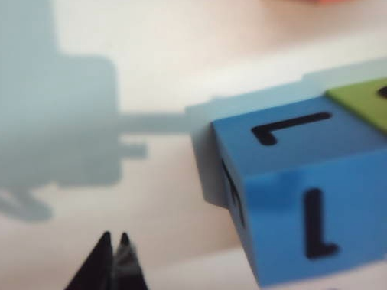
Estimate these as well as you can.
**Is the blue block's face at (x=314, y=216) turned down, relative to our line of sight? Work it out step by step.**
Normal (right, down, forward): (0.15, 0.49, -0.86)
Result: Yes.

